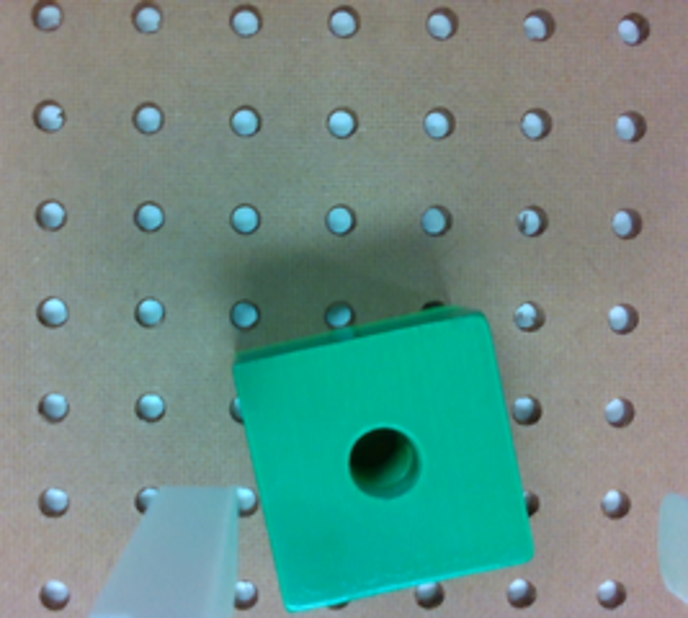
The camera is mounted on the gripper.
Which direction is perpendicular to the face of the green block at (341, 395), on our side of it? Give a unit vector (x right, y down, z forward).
x=0.09, y=0.06, z=-0.99
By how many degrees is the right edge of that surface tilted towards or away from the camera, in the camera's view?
Away by 5°.
